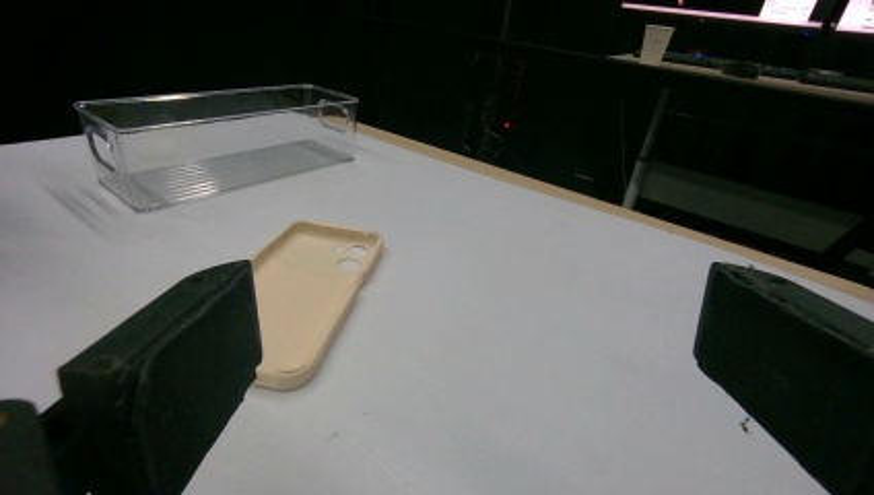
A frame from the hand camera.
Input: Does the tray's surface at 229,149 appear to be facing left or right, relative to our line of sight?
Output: right
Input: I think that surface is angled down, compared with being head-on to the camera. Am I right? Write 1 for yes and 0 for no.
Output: 1
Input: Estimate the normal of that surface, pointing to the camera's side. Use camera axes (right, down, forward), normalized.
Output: (0.79, 0.37, -0.48)
